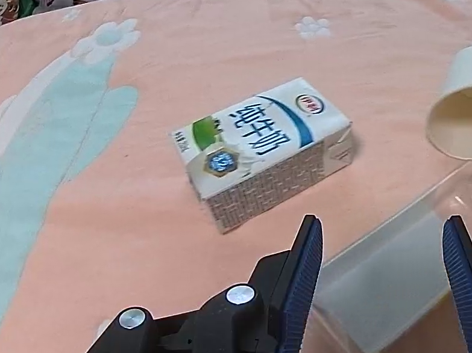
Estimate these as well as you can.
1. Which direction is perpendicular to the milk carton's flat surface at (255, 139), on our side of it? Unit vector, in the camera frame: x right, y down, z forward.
x=-0.17, y=-0.61, z=-0.77
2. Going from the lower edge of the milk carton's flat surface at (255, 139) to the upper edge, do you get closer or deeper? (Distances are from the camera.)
deeper
